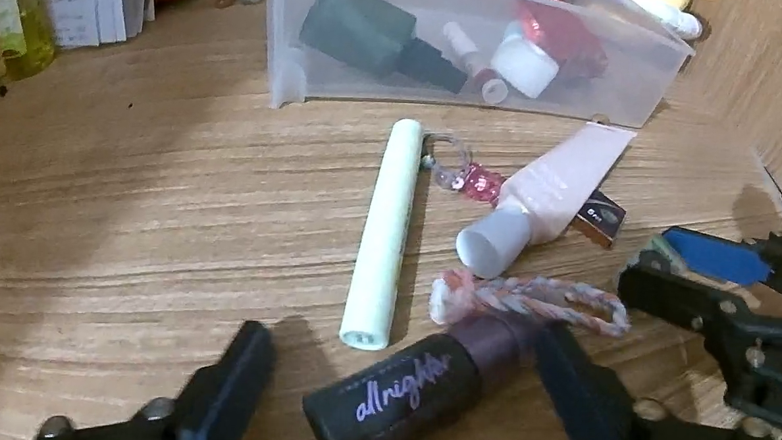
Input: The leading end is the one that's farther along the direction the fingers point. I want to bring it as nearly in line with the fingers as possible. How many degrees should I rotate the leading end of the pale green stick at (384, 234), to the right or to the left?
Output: Turn it left by 10°
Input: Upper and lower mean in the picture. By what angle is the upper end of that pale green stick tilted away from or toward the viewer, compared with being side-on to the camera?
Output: Away by 41°
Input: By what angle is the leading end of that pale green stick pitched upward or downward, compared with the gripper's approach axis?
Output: Up by 35°
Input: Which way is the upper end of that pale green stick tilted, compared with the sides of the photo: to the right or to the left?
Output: Right
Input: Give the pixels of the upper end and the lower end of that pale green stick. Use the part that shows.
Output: (409, 119) and (360, 350)
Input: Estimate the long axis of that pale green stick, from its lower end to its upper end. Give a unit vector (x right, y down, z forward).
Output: [0.16, -0.76, 0.64]
